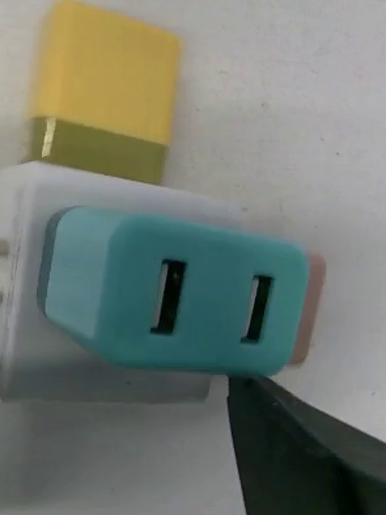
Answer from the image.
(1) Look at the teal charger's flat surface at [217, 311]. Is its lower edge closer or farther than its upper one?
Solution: Farther.
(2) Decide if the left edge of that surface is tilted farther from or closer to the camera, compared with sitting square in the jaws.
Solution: Closer.
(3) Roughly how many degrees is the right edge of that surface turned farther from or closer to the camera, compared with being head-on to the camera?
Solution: 28° farther.
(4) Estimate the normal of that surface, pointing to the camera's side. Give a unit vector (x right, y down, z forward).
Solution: x=0.41, y=0.09, z=-0.91
